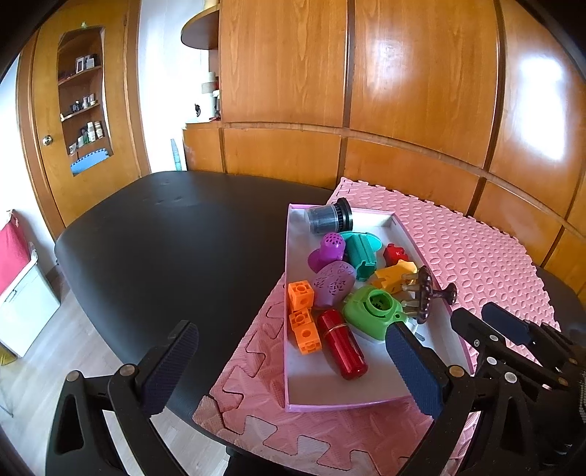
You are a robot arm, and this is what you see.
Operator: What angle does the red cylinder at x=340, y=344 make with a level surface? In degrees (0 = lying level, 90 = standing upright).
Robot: 5°
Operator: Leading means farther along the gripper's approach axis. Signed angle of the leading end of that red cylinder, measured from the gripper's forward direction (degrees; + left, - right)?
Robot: 22
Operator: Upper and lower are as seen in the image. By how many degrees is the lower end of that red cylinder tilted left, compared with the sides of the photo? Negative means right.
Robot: -28
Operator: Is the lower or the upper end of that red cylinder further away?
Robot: The upper end
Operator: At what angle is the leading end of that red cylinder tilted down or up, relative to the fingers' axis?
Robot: Up by 29°
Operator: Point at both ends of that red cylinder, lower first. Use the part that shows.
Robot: x=358, y=377 and x=323, y=310
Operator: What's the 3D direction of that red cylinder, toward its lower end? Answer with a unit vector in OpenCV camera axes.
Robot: [0.35, 0.61, -0.71]
